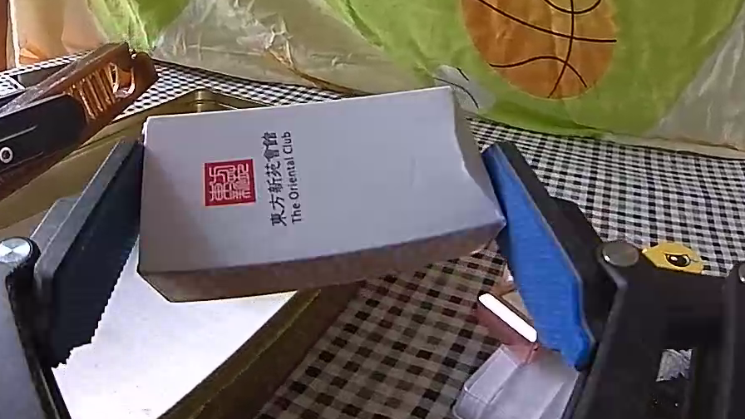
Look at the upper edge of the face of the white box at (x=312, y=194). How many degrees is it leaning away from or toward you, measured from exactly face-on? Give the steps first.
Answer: Normal (right, down, forward): [0.04, -0.42, -0.91]
Result: 26 degrees away
